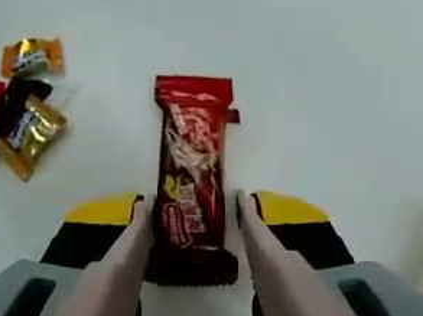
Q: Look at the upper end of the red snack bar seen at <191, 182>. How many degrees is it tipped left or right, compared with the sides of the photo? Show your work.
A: Ends: upper <195, 78>; lower <187, 285>
Result: right by 2°
